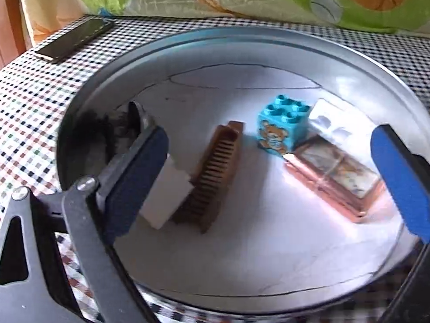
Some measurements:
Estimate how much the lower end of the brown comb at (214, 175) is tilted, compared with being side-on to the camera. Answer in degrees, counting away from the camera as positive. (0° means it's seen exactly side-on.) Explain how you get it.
Ends: lower (193, 230); upper (235, 119)
Axis, upper to lower (right, down, forward): (-0.31, 0.77, -0.56)
Result: -33
